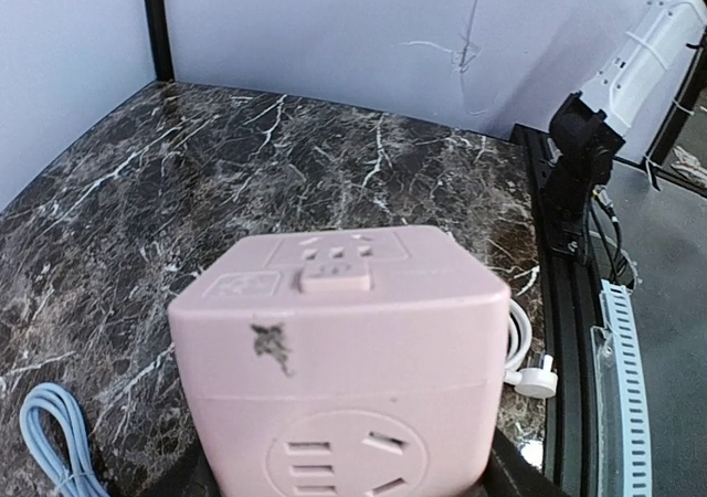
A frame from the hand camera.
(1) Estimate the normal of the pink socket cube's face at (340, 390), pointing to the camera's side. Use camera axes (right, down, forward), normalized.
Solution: [0.02, 0.24, -0.97]
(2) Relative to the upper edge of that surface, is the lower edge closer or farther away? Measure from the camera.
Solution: farther away
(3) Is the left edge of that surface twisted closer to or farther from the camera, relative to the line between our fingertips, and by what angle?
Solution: 0°
